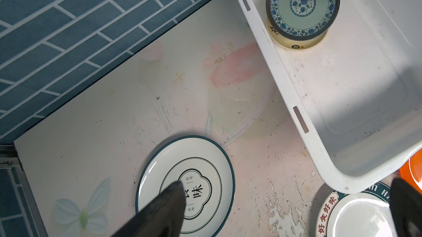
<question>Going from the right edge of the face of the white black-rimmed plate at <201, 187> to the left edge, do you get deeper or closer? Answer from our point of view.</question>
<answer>deeper</answer>
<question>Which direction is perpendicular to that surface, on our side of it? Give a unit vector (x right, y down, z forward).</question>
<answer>x=-0.35, y=-0.13, z=-0.93</answer>
